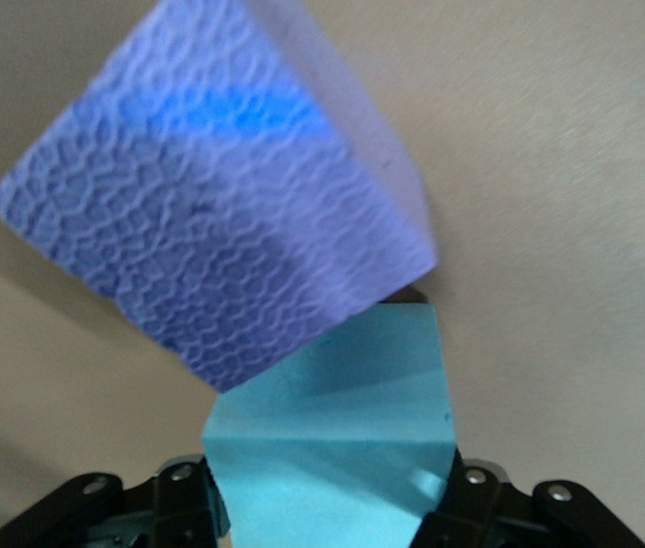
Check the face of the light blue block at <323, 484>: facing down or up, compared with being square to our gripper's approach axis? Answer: down
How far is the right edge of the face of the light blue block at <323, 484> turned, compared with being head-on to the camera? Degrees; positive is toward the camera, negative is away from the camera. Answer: 9
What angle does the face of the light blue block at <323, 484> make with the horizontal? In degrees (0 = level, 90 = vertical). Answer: 1°
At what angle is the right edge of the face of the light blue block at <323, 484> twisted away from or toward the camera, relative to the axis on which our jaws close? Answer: toward by 2°
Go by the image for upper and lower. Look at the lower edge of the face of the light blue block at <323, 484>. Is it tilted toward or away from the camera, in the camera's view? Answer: away
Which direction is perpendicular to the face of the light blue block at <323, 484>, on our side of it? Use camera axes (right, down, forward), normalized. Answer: [-0.12, 0.48, -0.87]
